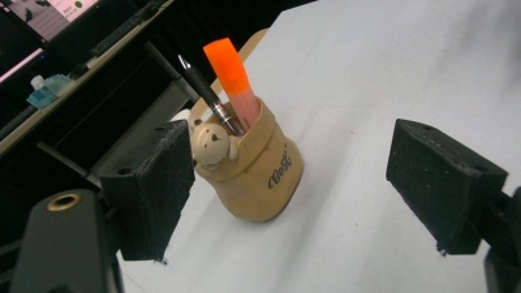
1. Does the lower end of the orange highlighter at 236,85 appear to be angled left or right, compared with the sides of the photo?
Right
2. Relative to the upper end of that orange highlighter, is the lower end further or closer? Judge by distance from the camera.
Further
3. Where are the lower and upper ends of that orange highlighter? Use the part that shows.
255,127 and 215,40
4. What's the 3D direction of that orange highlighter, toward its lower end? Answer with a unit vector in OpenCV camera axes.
[0.38, 0.82, 0.42]
